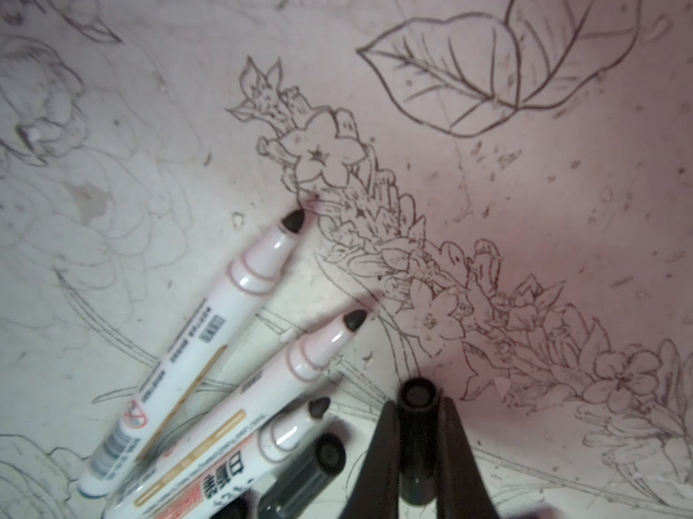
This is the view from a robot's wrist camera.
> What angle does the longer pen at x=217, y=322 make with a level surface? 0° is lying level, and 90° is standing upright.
3°
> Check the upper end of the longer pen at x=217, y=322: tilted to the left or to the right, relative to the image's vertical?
To the right
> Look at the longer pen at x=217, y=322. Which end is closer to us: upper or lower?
The upper end
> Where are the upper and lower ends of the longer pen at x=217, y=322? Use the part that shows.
x=303, y=211 and x=83, y=495
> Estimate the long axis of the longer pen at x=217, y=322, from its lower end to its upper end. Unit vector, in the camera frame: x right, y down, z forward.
[0.61, -0.70, -0.37]
